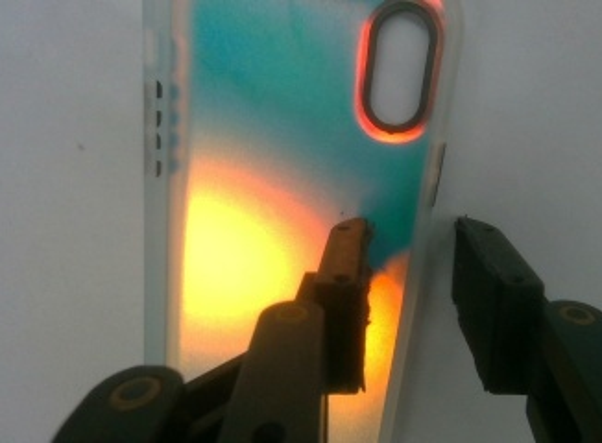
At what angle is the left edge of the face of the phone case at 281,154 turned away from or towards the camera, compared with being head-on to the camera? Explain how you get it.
Normal (right, down, forward): [-0.27, 0.23, -0.93]
Result: 19 degrees away from the camera

